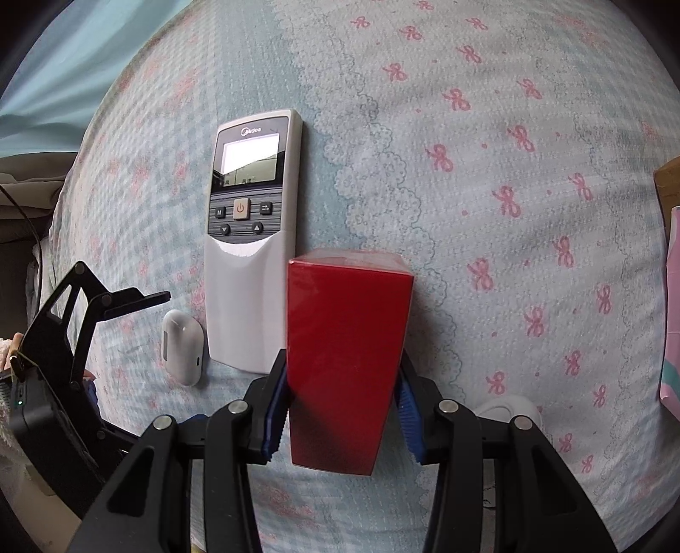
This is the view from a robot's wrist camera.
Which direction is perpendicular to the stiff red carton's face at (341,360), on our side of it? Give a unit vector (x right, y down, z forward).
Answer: x=-0.11, y=0.19, z=-0.97
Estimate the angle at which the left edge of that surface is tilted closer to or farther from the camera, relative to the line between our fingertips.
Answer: 6 degrees farther
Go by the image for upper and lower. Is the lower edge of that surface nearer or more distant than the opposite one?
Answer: More distant
